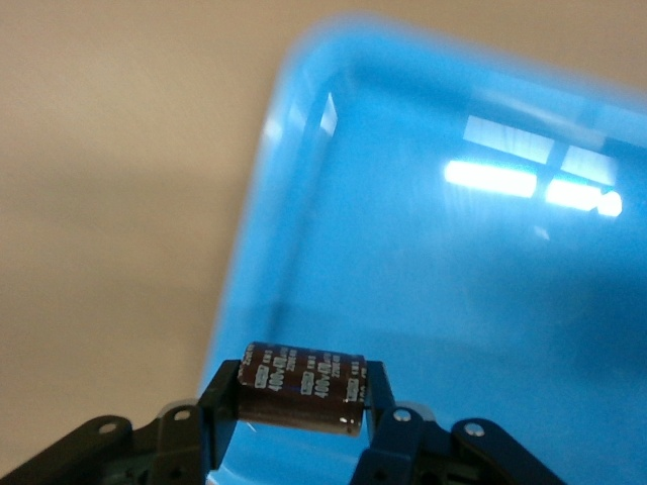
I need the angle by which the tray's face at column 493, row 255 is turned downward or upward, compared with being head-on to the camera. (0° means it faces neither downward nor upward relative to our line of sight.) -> 10 degrees down.
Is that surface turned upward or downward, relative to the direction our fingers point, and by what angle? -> 3 degrees down.
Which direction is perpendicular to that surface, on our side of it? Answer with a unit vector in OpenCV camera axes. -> [-0.07, 0.13, -0.99]
